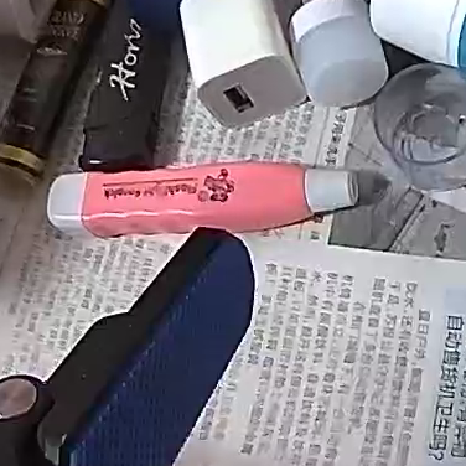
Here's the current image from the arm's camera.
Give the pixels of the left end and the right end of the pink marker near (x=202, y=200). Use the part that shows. (x=47, y=208) and (x=359, y=187)
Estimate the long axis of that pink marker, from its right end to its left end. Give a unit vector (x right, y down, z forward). x=-0.92, y=0.08, z=0.39
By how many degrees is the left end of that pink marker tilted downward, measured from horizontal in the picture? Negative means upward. 4
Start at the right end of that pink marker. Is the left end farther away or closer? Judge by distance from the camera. Farther away
